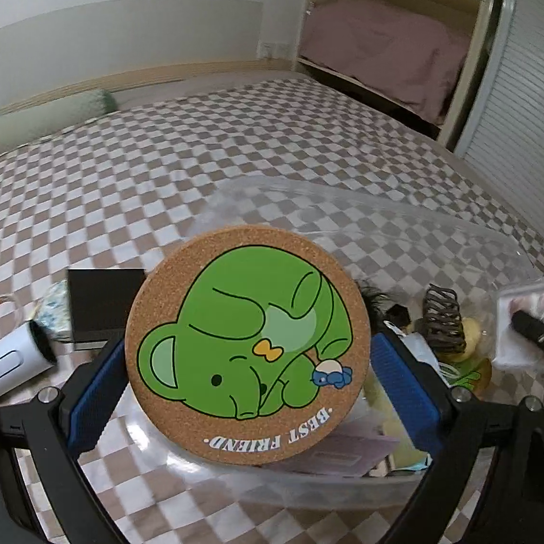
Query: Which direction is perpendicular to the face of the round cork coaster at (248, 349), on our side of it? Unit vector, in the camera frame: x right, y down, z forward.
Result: (0.22, -0.06, -0.97)
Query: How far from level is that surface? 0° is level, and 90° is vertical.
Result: 34°
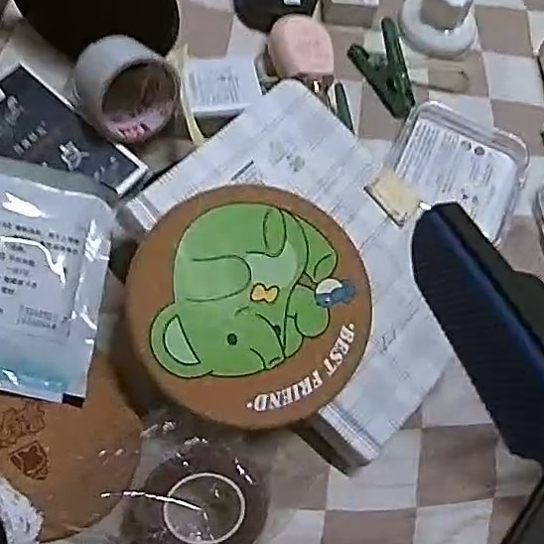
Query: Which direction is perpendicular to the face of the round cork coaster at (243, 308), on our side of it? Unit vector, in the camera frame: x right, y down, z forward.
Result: (0.32, -0.22, -0.92)
